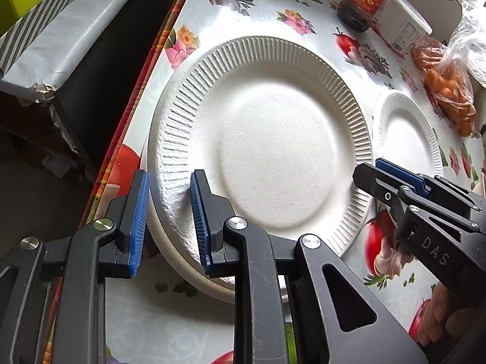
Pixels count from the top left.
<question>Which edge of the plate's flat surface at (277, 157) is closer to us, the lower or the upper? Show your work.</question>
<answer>Normal (right, down, forward): x=0.38, y=-0.09, z=-0.92
Result: Lower.</answer>
